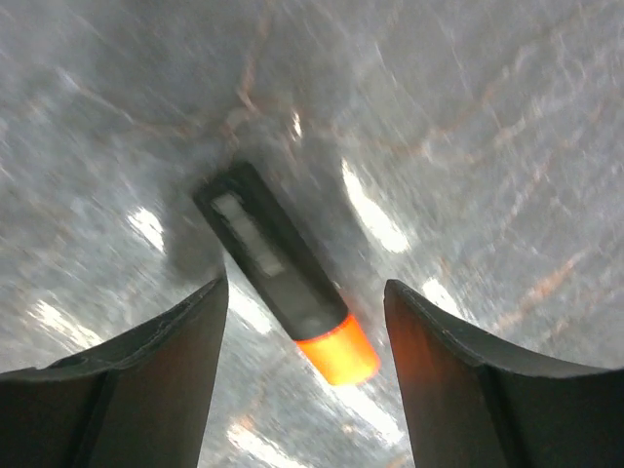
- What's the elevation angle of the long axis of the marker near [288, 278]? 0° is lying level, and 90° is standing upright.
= 8°
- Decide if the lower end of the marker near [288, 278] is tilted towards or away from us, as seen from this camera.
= away
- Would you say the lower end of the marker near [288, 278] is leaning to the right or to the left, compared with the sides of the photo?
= right
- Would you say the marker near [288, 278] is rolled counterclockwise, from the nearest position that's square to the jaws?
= yep
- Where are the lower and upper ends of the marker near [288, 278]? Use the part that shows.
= [361, 384] and [219, 175]
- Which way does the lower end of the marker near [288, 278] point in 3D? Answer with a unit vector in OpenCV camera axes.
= x=0.50, y=0.80, z=0.33
